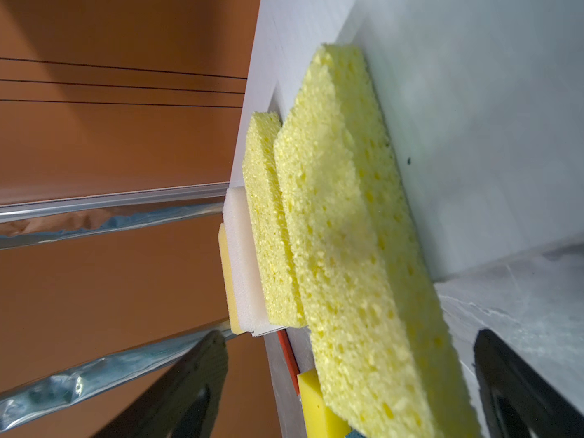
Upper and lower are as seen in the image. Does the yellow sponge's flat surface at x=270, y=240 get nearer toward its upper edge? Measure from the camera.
Yes
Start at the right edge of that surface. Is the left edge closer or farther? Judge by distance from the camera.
Farther
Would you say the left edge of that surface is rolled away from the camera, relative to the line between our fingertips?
Yes
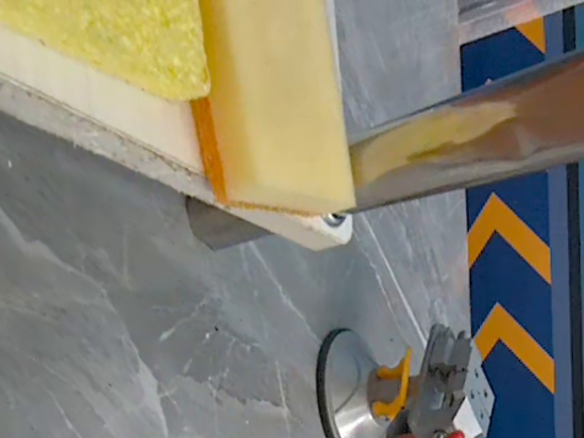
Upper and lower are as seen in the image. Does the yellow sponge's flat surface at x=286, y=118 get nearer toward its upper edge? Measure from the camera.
No
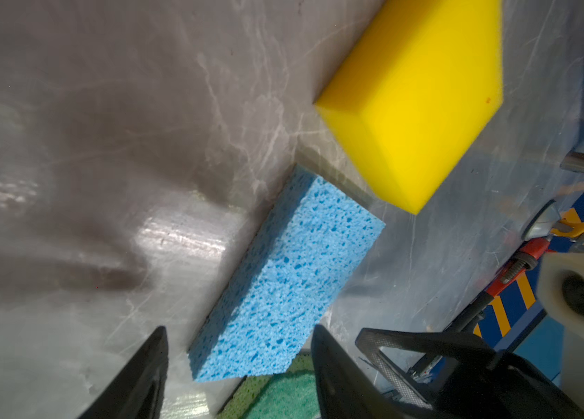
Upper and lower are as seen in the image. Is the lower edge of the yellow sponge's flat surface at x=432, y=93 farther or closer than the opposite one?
Farther
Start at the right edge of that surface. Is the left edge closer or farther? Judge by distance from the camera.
Closer
